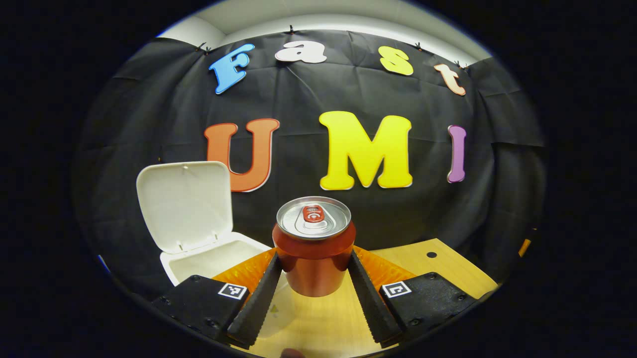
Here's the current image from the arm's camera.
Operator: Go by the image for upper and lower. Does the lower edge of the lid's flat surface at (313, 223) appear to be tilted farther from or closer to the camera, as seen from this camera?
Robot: closer
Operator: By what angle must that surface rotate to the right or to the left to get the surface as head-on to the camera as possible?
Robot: turn it 3° right
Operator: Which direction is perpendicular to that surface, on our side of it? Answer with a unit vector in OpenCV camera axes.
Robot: (-0.02, -0.88, -0.47)
